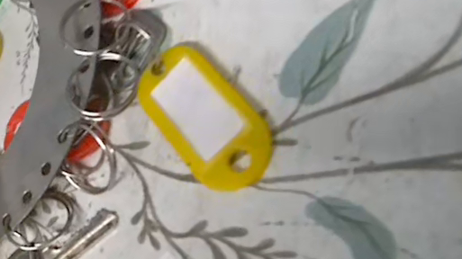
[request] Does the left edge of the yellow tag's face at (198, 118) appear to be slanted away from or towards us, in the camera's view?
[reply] away from us
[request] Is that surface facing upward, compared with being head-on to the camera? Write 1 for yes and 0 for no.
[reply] 1
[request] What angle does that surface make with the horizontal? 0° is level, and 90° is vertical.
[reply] 2°
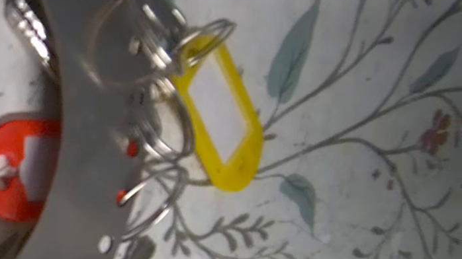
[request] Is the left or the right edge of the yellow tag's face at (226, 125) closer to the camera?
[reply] the left edge
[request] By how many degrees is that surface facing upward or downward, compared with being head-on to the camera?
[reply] 4° downward
